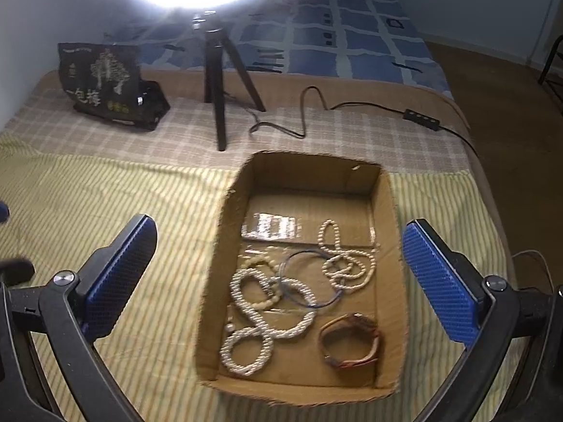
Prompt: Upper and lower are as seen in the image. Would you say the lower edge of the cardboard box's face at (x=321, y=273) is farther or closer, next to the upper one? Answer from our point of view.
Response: Closer.

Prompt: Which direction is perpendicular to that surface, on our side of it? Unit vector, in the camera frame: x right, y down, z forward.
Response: [0.02, -0.53, -0.85]

